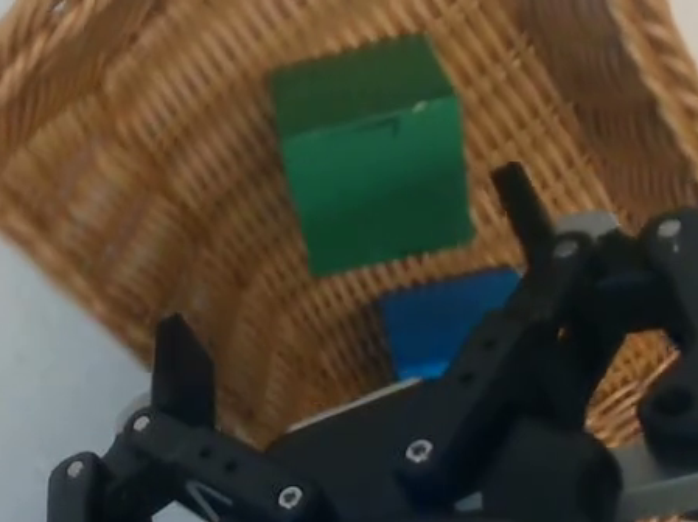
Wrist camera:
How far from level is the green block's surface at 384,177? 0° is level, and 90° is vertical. 4°
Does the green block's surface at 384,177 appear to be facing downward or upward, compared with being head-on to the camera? down
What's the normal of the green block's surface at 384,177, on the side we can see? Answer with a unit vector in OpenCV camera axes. x=0.07, y=0.57, z=-0.82
